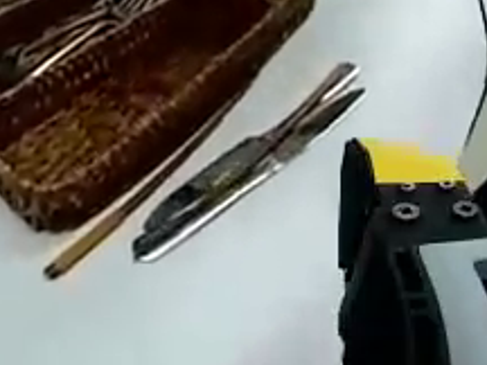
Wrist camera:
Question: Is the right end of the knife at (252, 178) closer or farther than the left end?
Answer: farther

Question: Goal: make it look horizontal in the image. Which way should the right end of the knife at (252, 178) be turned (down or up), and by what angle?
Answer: turn it 37° down

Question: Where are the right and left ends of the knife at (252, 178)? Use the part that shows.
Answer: (359, 85) and (134, 256)

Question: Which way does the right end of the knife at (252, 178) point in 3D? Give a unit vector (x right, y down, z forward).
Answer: (0.70, -0.53, 0.48)

